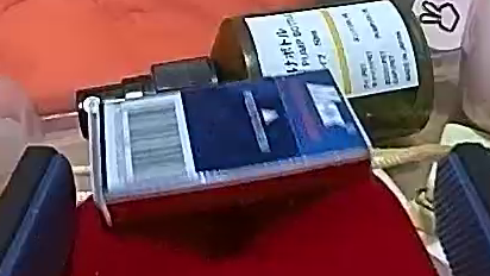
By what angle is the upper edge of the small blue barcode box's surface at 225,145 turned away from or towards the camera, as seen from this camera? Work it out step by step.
Normal (right, down, forward): [-0.03, -0.74, -0.67]
Result: 47° away from the camera.

